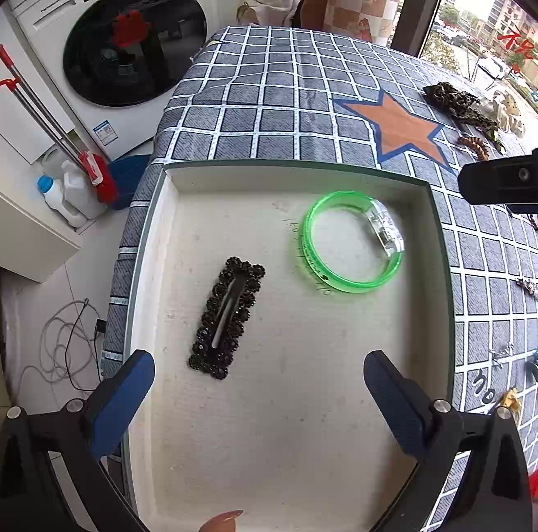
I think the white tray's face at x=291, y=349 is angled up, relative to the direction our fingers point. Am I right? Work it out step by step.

Normal (right, down, forward): [-0.01, -0.31, -0.95]
Fingers: [-0.05, -0.21, 0.98]
Result: Yes

